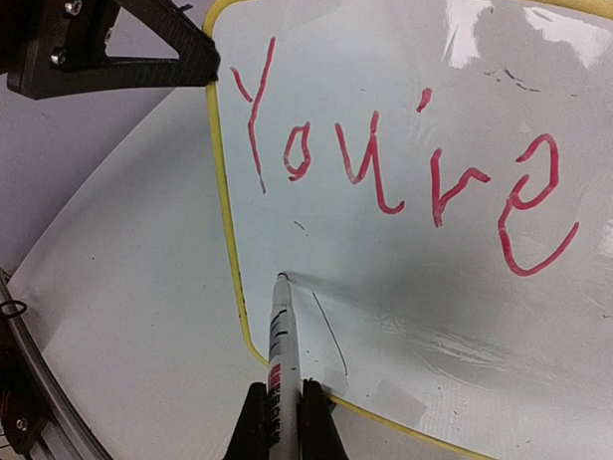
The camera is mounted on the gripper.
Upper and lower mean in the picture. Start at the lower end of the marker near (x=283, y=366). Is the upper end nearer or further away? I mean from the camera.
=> further away
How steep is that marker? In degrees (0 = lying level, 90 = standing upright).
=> 36 degrees
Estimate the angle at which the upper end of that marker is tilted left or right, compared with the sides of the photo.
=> 1 degree left
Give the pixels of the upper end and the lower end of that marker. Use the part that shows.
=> (x=282, y=273) and (x=285, y=459)
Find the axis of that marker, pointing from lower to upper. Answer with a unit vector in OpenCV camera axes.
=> (-0.07, -0.30, 0.95)
